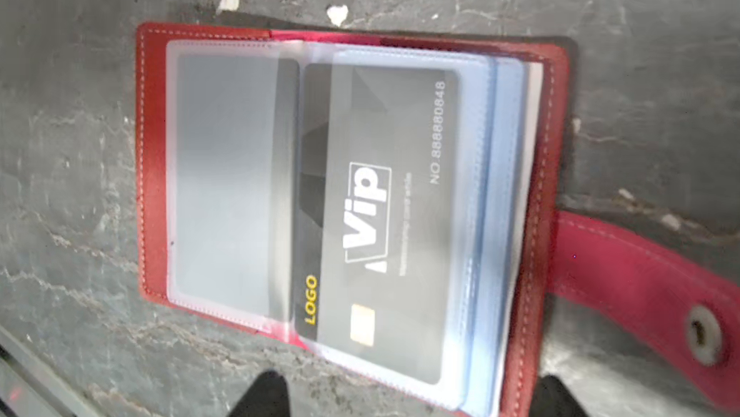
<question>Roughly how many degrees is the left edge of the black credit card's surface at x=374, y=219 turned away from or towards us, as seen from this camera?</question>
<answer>away by 31°</answer>
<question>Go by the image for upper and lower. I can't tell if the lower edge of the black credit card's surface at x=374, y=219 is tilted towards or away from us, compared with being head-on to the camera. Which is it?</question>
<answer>away</answer>
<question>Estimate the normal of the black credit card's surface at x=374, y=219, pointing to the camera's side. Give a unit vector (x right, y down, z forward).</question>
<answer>[-0.51, 0.21, -0.84]</answer>
